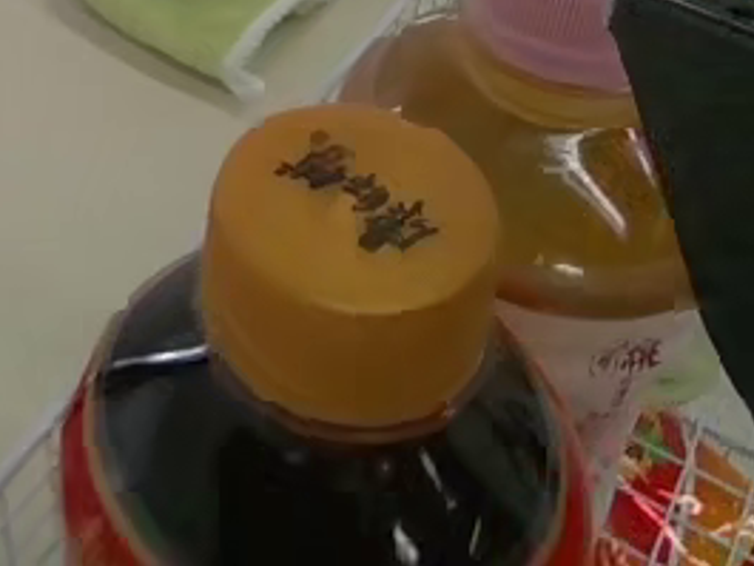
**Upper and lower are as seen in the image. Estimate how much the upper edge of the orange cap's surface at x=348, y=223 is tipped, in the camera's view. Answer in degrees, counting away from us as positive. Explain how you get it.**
Normal (right, down, forward): x=0.18, y=-0.51, z=-0.84
Result: 34

